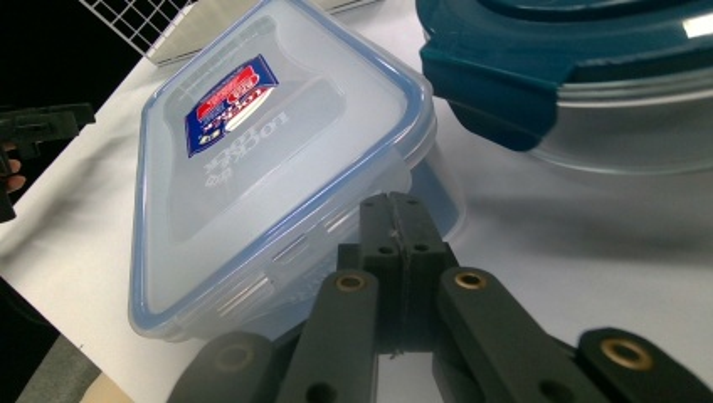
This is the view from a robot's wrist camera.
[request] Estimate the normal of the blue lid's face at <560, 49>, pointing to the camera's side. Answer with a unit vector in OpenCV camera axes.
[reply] [-0.44, -0.57, -0.70]
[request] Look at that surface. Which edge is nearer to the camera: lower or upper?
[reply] the lower edge
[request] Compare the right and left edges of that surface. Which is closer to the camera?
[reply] the right edge
